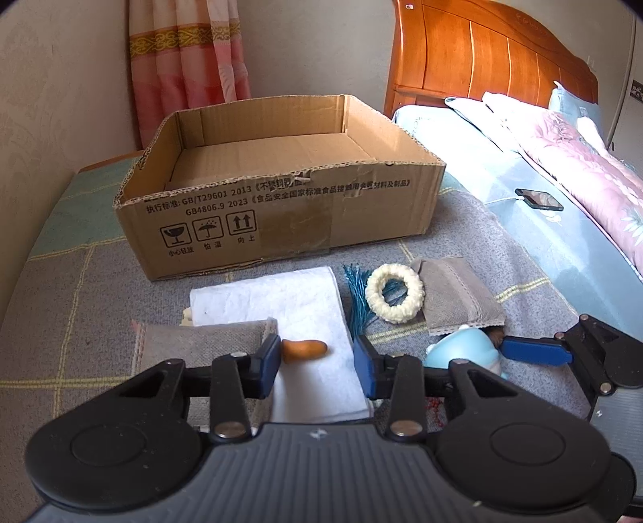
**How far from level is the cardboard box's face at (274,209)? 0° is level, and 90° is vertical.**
90 degrees.

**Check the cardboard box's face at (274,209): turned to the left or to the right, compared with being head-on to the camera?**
To the right.

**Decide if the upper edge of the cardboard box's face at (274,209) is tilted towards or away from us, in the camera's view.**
Towards us.

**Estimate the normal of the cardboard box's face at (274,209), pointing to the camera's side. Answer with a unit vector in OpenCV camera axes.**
x=0.28, y=0.69, z=-0.67

